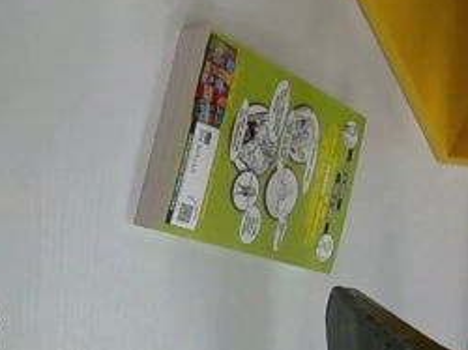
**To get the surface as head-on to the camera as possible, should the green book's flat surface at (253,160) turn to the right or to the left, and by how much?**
turn it left by 50 deg

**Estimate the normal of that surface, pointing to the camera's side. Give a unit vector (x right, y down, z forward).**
x=0.74, y=0.11, z=-0.66

